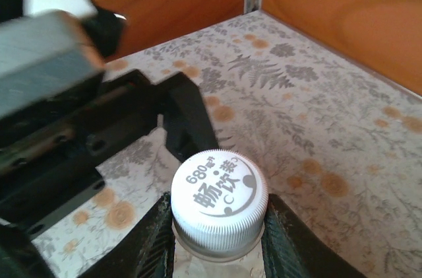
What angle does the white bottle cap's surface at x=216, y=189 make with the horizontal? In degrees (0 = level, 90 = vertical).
6°
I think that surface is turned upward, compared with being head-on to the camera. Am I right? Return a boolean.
True
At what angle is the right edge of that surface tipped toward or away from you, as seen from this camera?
Away by 4°
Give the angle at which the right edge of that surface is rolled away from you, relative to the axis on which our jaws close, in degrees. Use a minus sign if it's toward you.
4
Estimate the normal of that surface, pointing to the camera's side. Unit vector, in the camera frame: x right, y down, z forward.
x=0.05, y=-0.62, z=-0.79
